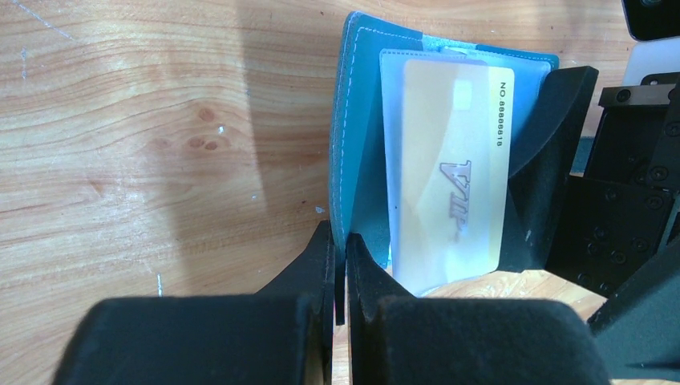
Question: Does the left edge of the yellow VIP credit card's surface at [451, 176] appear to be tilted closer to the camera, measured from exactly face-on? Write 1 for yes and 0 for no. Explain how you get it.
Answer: Normal (right, down, forward): x=0.38, y=0.20, z=-0.90
Result: 1

